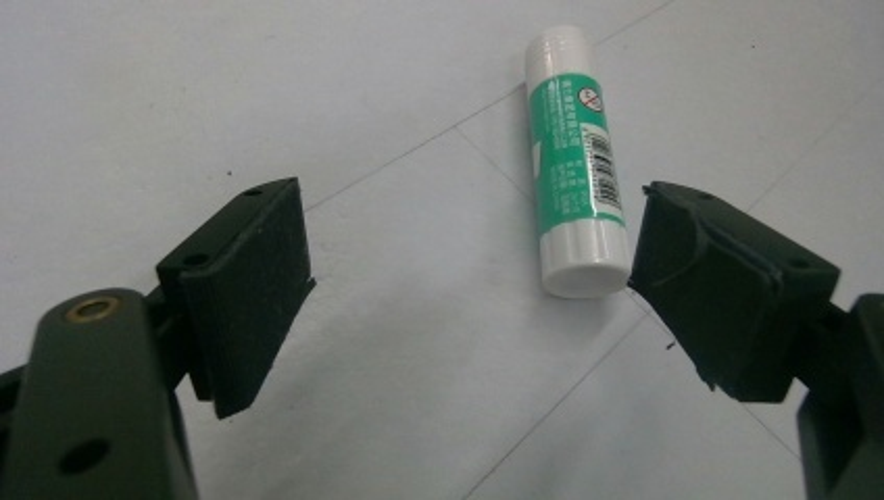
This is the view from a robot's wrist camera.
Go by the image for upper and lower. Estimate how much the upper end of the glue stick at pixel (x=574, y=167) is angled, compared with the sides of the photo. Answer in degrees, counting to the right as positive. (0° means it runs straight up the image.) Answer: -6
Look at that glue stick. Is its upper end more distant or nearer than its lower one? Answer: More distant.
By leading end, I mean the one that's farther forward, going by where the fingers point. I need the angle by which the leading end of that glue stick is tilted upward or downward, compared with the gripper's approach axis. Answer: Up by 45°.
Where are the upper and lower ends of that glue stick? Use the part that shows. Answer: (x=559, y=26) and (x=588, y=297)
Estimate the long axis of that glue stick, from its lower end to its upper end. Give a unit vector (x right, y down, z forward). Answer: [0.05, -0.89, 0.45]
